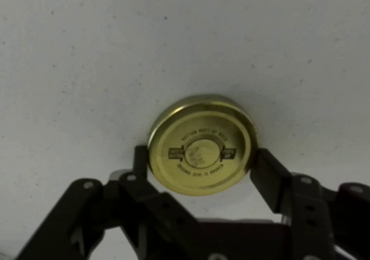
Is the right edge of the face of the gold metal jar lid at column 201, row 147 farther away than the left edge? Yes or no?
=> Yes.
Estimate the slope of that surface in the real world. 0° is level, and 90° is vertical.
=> 6 degrees.
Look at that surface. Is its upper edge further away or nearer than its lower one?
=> Nearer.
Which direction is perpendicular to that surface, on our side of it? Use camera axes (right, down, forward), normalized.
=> x=0.15, y=0.40, z=-0.90
